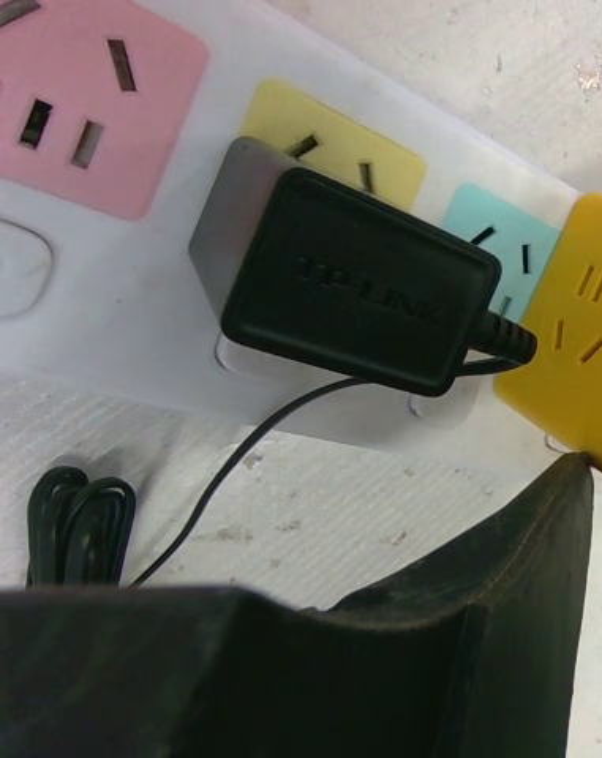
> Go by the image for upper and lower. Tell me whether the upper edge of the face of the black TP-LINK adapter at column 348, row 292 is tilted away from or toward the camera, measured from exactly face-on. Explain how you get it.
Normal (right, down, forward): [0.18, 0.31, -0.93]
Result: toward
